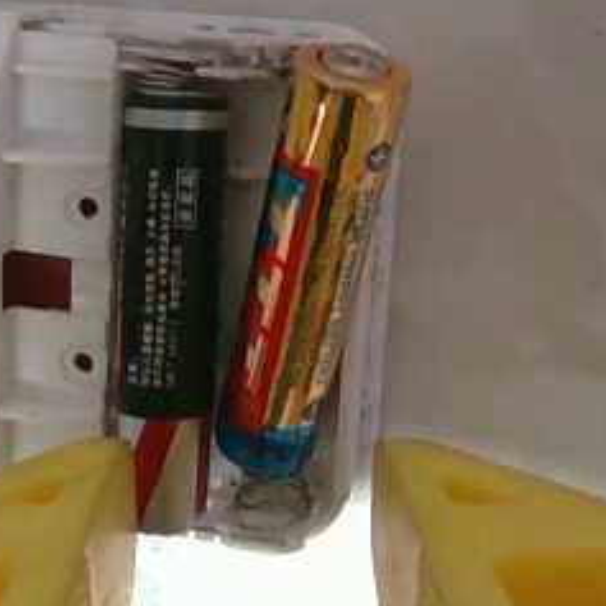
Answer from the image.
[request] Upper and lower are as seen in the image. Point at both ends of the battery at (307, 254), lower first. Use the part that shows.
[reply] (258, 475) and (353, 44)
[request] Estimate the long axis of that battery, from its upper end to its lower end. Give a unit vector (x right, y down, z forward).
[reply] x=-0.20, y=0.86, z=0.47
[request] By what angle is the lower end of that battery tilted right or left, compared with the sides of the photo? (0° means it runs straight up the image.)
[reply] left by 12 degrees
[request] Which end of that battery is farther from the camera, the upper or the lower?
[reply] the lower end
